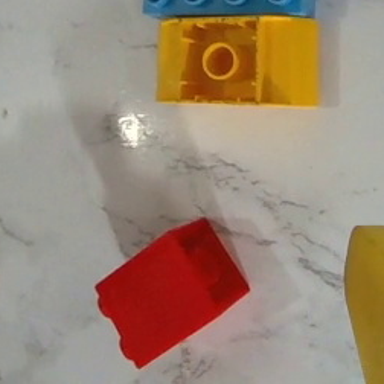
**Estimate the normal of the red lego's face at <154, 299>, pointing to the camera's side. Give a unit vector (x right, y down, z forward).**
(-0.42, 0.11, -0.90)

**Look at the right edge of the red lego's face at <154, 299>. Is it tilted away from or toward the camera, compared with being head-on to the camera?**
Toward the camera.

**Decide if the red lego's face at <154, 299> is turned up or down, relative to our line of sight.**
Down.

